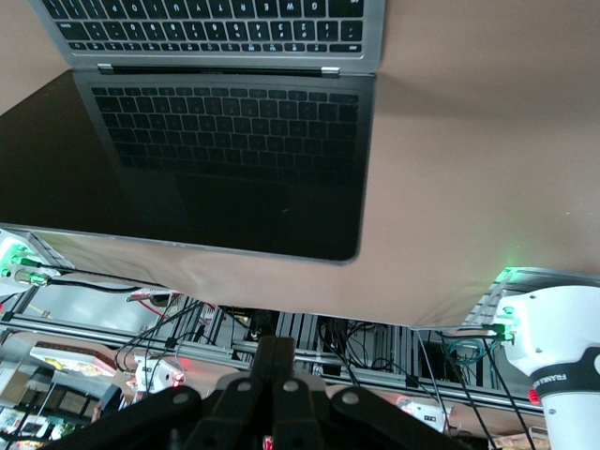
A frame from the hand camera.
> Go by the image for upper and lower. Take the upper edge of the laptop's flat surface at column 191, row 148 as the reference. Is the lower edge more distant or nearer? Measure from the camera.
Nearer
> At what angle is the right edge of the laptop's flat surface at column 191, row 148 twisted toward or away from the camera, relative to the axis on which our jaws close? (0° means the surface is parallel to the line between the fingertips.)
Toward the camera by 2 deg
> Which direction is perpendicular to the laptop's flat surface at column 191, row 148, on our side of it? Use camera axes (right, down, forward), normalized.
x=-0.05, y=-0.69, z=-0.72
